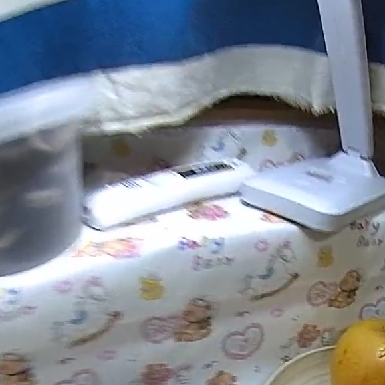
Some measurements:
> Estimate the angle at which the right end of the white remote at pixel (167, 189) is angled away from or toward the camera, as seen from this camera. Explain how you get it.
Ends: right (254, 170); left (83, 215)
Axis, left to right (right, down, forward): (0.87, -0.20, 0.45)
Result: Away from the camera by 24 deg.
